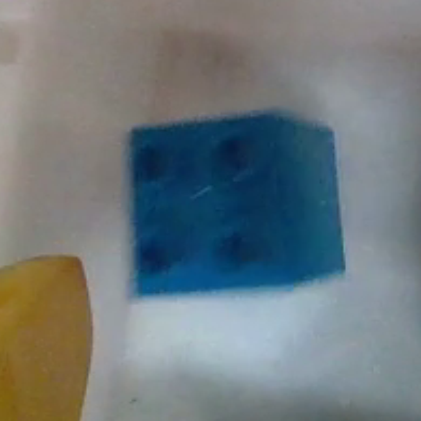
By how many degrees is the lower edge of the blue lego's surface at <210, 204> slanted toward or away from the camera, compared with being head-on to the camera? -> Toward by 2 deg
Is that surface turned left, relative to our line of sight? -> Yes
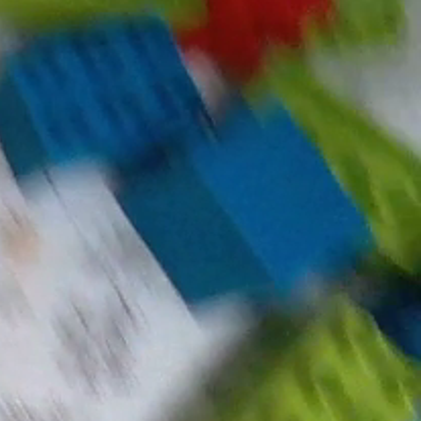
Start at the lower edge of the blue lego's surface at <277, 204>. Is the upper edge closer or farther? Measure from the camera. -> Farther
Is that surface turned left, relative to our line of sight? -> No
